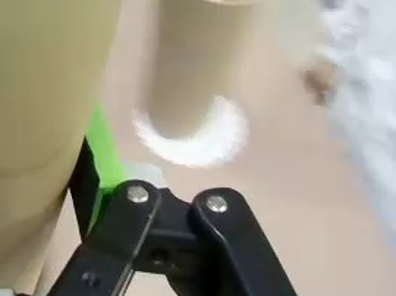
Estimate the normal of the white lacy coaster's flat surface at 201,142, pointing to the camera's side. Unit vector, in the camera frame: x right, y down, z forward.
(0.20, -0.61, -0.77)
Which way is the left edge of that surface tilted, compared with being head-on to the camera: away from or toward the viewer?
Toward
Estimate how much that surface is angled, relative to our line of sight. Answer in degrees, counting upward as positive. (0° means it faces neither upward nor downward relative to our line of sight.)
39
